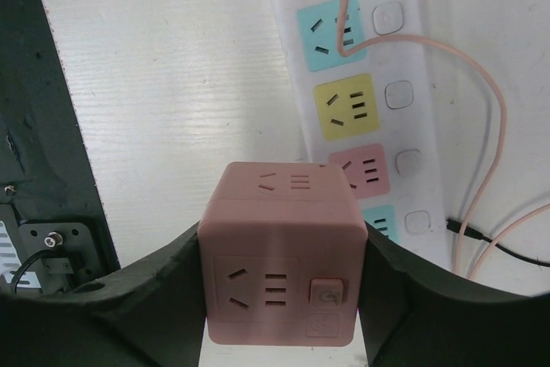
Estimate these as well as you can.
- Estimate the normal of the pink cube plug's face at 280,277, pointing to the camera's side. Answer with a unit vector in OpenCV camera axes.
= x=-0.05, y=0.37, z=-0.93
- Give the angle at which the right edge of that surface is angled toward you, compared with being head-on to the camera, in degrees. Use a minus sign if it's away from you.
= 2
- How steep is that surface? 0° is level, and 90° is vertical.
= 5 degrees
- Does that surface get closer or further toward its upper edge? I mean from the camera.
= closer
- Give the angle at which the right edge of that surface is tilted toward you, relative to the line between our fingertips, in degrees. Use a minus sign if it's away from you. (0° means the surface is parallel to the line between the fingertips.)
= 1
